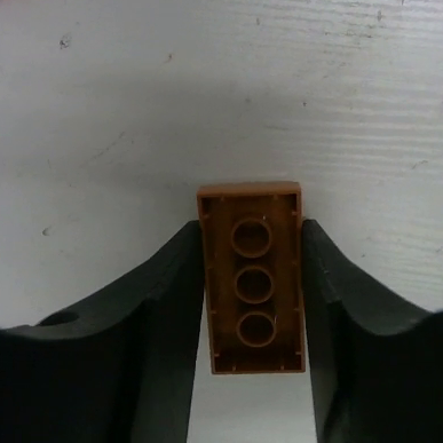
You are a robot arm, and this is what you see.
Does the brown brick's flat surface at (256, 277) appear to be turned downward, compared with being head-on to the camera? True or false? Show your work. Normal (right, down, forward): (-0.09, 0.27, -0.96)
Result: true
